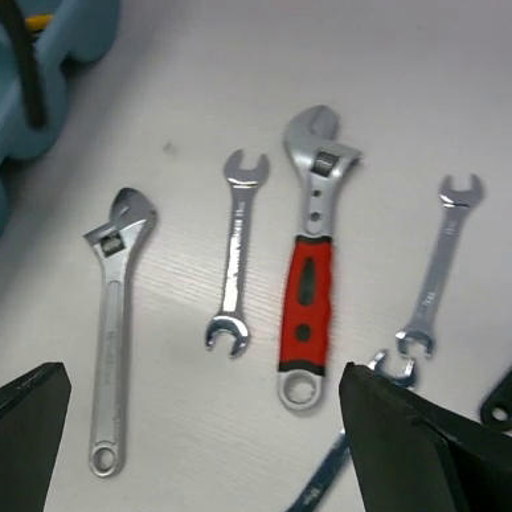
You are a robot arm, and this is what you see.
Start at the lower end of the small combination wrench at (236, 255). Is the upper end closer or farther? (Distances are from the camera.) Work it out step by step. Ends: upper (248, 150); lower (225, 356)
Axis, lower to upper (right, down, forward): (0.09, -0.91, 0.40)
Result: farther
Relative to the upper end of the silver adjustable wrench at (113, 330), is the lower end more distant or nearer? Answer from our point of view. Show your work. Ends: lower (105, 477); upper (121, 187)
Axis, upper to lower (right, down, forward): (0.03, 0.92, -0.39)
Result: nearer
